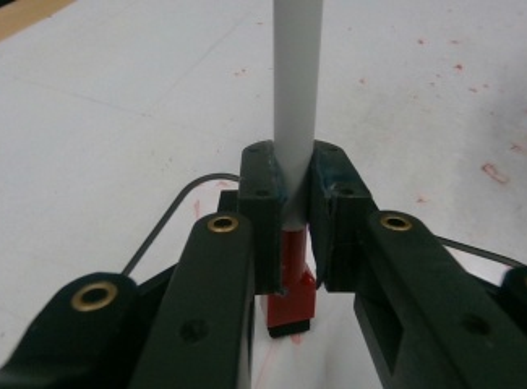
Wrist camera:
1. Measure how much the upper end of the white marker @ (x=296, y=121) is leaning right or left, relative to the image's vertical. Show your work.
Ends: upper (x=297, y=0); lower (x=295, y=229)
Result: 1 degree right
